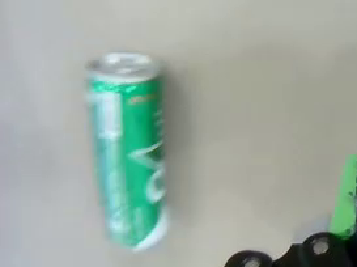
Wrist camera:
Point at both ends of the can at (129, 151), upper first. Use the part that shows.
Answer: (120, 52) and (146, 249)
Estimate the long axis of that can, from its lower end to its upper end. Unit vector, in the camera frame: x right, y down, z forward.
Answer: [-0.05, -0.89, -0.45]
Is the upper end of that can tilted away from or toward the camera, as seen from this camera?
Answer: Toward.
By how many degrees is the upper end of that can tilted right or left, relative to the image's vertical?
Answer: 7 degrees left.
